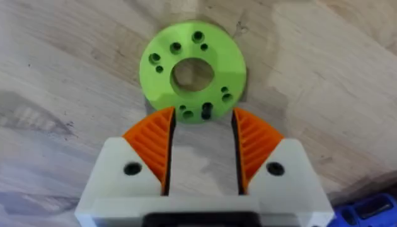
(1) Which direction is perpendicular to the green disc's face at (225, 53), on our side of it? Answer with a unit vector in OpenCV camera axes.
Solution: [0.01, 0.48, -0.88]
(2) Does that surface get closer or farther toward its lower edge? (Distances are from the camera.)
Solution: farther
